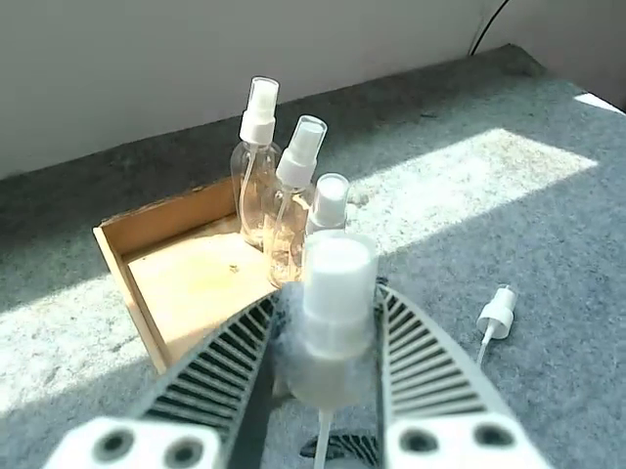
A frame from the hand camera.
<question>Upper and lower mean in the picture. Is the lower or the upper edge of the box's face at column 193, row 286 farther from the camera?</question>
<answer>upper</answer>
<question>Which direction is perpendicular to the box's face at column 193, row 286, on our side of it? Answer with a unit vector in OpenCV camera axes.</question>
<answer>x=0.09, y=-0.66, z=-0.75</answer>
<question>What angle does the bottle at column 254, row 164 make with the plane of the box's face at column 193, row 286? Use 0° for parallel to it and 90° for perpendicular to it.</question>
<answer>82 degrees</answer>
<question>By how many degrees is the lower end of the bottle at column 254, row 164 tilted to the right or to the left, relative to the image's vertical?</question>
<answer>left by 7 degrees</answer>
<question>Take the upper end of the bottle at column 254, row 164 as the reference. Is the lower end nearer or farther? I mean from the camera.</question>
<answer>farther</answer>
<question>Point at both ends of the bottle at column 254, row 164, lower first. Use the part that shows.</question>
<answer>column 244, row 245 and column 264, row 77</answer>
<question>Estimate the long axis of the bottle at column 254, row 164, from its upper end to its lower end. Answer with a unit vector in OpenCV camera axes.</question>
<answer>x=-0.19, y=0.71, z=0.67</answer>
